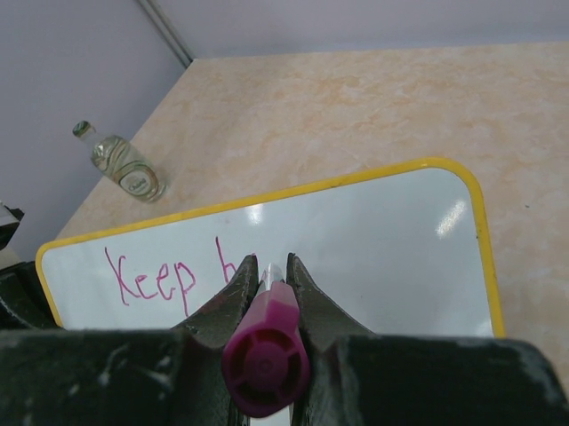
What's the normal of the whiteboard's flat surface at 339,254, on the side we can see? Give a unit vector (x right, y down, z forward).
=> (-0.37, 0.11, -0.92)
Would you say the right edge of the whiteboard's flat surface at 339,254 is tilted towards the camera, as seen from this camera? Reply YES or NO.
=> YES
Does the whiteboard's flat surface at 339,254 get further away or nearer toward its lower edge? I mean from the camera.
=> Further away
